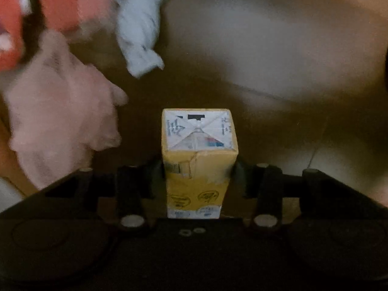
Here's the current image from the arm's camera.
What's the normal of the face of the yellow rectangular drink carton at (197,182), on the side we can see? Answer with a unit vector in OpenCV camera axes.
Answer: x=0.03, y=0.68, z=-0.73
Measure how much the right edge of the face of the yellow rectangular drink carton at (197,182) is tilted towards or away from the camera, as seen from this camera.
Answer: away by 4°
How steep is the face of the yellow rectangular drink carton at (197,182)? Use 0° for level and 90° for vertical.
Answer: 23°
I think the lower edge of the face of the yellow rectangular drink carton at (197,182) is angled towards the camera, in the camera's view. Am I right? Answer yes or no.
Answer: no
